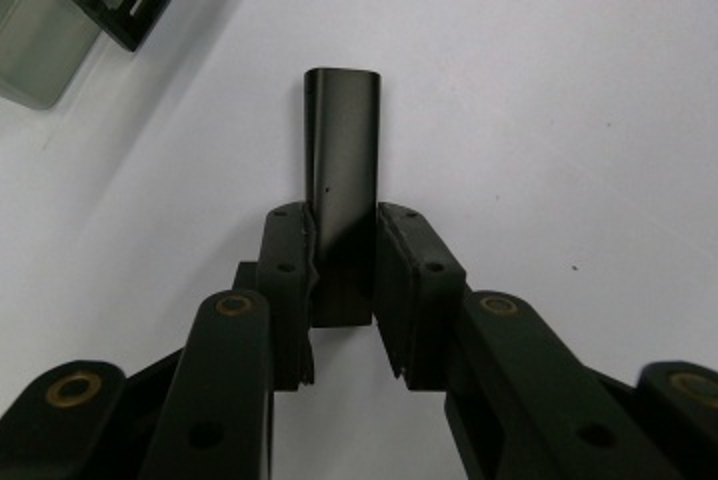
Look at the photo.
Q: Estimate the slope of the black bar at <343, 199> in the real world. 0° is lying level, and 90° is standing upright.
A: 4°.
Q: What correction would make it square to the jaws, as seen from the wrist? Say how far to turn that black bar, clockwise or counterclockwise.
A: Turn it 4° CW.
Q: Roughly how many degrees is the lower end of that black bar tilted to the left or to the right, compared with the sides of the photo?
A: 3° right.
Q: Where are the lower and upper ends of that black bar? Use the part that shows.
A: <350, 325> and <336, 68>
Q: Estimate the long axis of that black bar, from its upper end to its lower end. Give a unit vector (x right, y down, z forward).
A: x=0.05, y=0.99, z=0.13
